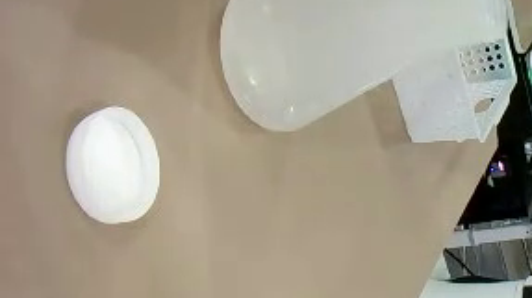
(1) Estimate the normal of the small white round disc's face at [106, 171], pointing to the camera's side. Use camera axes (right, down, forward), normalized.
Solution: x=0.78, y=-0.13, z=-0.61
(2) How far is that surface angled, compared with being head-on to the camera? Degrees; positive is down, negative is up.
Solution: -9
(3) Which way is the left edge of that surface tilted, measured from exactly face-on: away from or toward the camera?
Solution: Toward the camera
